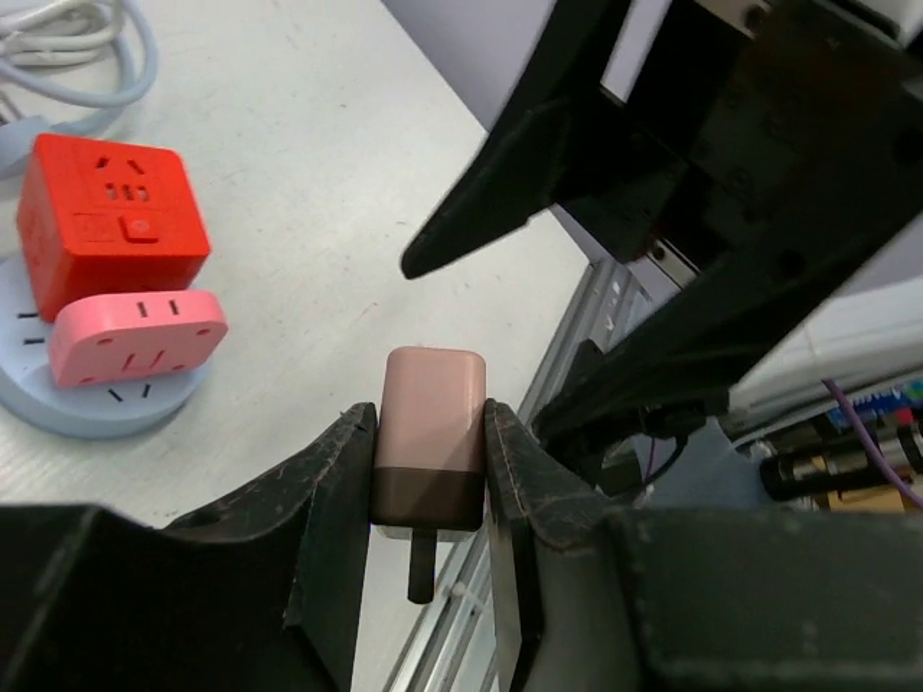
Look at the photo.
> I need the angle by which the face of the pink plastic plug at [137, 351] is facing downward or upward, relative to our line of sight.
Down by 65 degrees.
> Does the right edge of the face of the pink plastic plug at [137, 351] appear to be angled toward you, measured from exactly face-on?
No.
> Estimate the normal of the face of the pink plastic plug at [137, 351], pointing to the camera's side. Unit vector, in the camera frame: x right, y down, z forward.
[0.42, 0.87, -0.24]
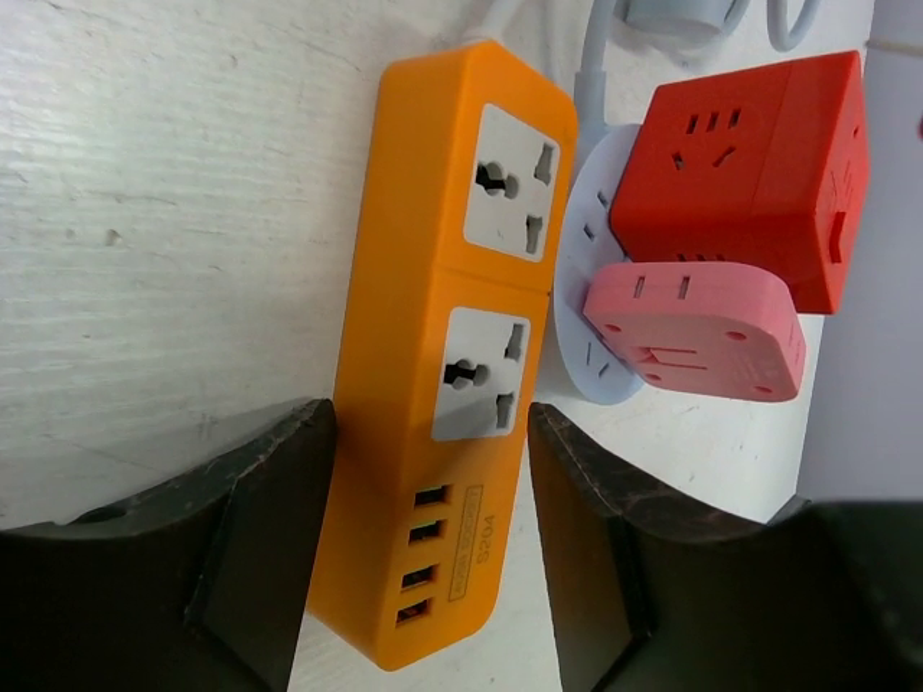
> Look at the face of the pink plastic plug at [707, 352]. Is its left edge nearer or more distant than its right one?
More distant.
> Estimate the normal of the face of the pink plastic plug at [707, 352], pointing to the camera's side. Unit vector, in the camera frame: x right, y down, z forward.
[-0.31, 0.90, -0.30]
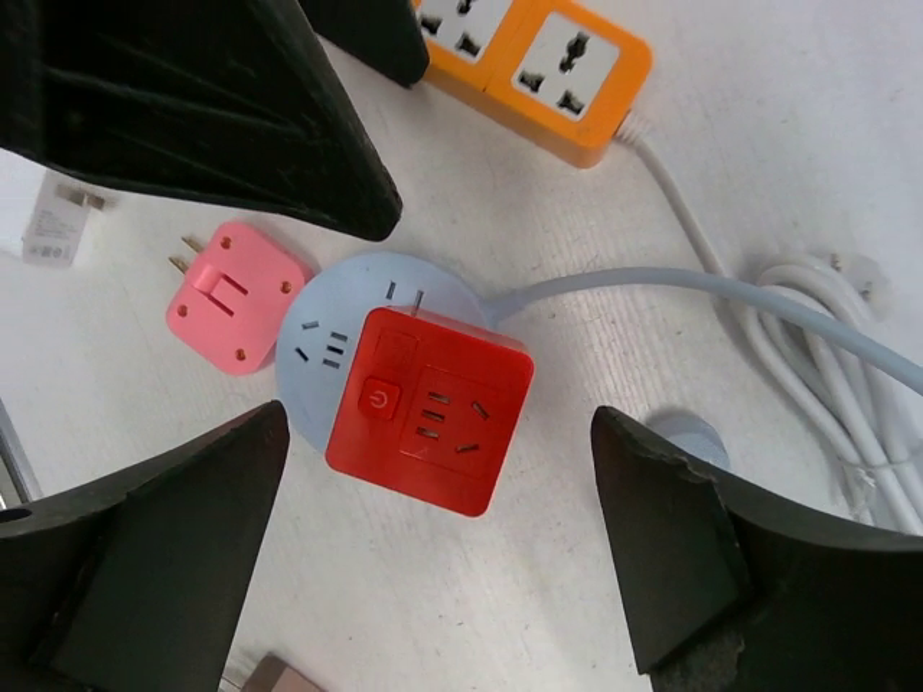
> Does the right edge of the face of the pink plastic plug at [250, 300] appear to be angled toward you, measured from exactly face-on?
Yes.
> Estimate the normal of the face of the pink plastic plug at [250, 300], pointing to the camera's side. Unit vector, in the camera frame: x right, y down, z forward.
[-0.11, 0.07, -0.99]
